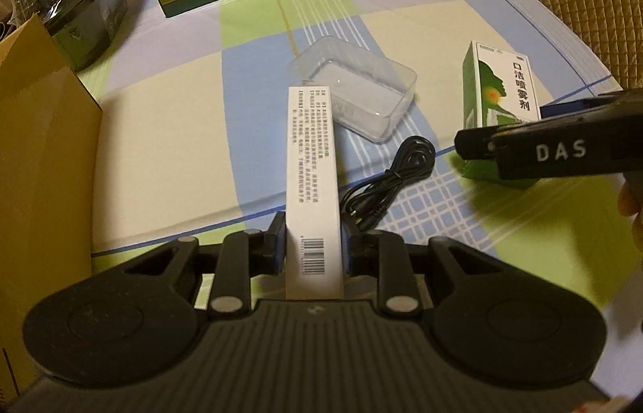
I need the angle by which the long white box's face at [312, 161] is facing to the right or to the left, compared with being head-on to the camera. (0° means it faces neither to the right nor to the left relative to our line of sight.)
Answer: To the right by 1 deg
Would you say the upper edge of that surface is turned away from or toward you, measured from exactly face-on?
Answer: Away from me
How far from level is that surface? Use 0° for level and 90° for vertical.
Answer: 6 deg
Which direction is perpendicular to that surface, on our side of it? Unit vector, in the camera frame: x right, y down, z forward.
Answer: [0.04, -0.36, -0.93]
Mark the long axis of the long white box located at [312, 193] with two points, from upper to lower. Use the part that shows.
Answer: [308, 85] and [316, 299]
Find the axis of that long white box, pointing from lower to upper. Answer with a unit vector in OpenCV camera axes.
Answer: [-0.05, -0.94, 0.33]
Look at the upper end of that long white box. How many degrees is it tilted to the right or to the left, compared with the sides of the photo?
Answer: To the left by 2 deg
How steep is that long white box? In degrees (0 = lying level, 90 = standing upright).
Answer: 1 deg
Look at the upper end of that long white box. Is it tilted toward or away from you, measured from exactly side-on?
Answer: Away from me
